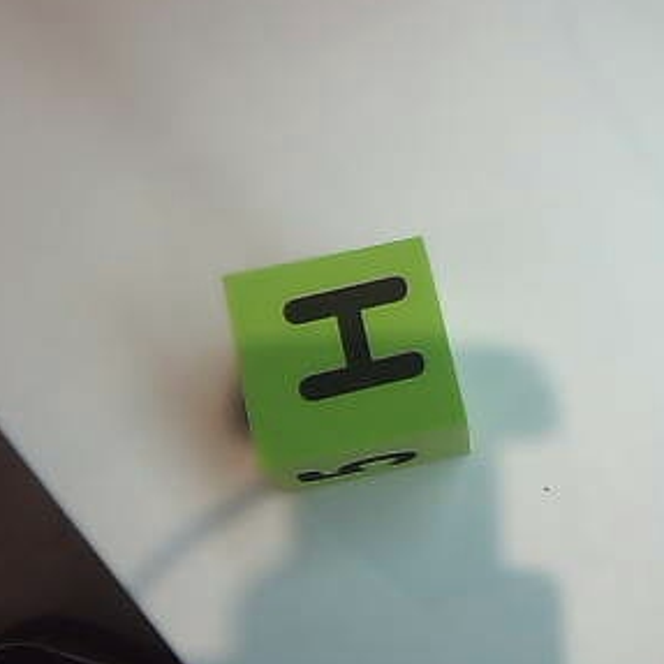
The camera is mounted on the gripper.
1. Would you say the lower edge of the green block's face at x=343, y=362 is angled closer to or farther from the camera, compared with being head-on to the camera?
closer
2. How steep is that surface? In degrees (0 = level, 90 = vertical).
0°
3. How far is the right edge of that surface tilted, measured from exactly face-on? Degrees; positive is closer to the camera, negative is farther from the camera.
7
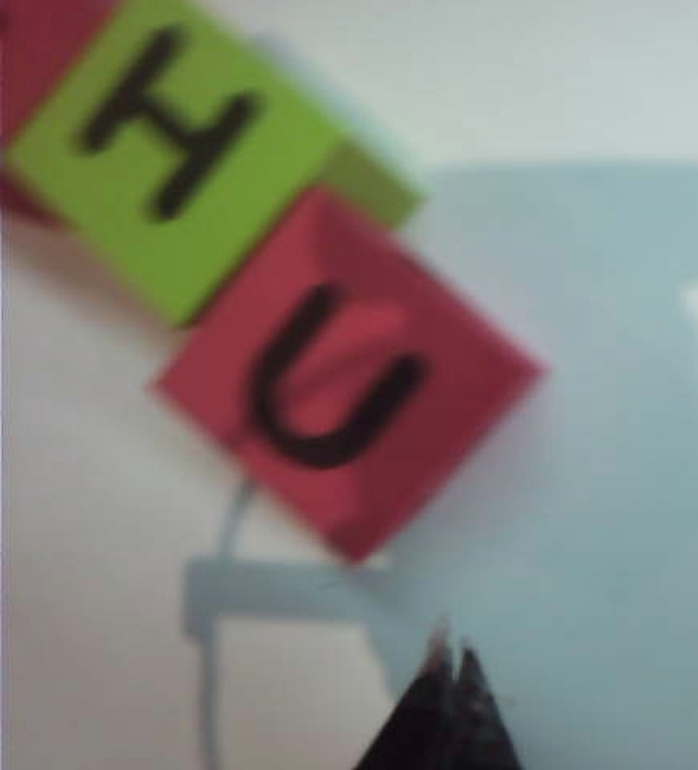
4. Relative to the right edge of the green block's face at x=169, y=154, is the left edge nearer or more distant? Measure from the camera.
more distant
